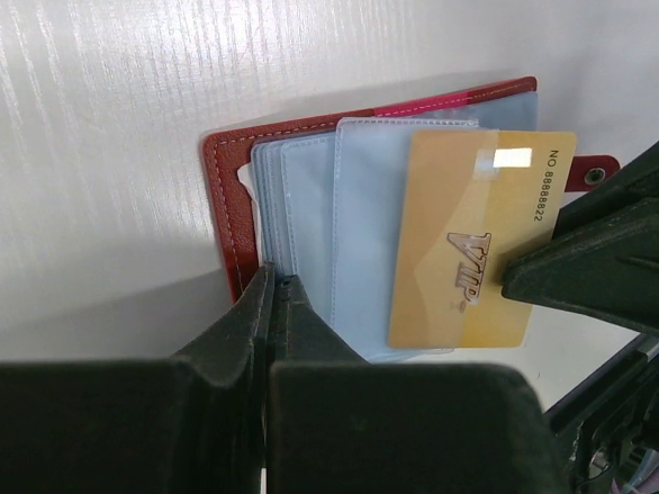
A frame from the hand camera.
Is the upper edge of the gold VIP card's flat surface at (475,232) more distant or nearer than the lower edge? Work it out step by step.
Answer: Normal (right, down, forward): x=0.02, y=0.40, z=-0.92
Result: nearer
